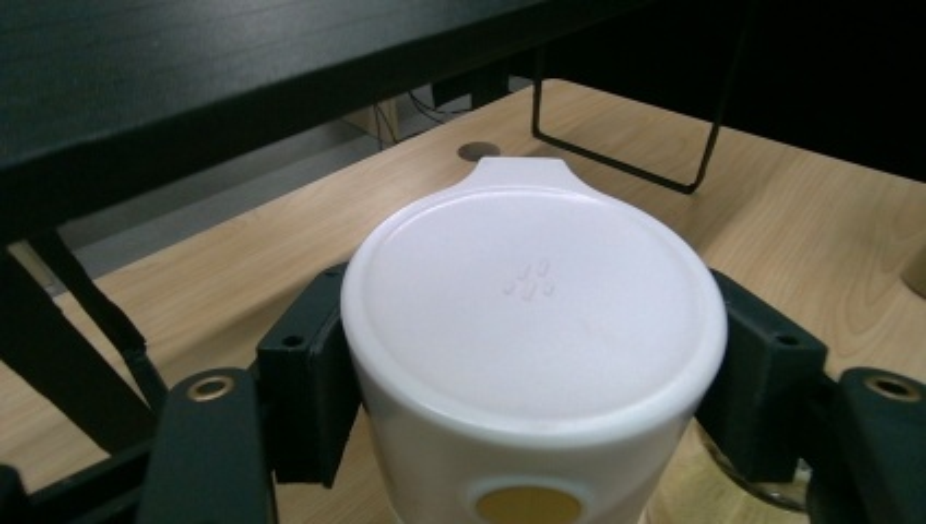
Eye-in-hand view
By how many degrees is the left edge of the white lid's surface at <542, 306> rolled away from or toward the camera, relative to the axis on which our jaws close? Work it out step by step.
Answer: Normal (right, down, forward): x=-0.05, y=-0.70, z=-0.71
Line between the fingertips: x=1.00, y=0.00, z=0.00
Result: 3 deg away from the camera
